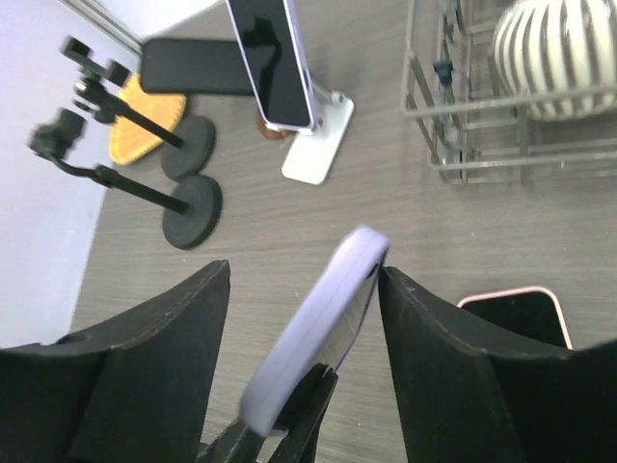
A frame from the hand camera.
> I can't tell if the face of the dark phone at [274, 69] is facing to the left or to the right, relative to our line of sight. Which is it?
left
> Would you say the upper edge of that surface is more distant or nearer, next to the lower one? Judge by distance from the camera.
nearer
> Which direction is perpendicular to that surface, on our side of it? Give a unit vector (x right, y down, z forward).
x=-0.58, y=0.62, z=-0.53
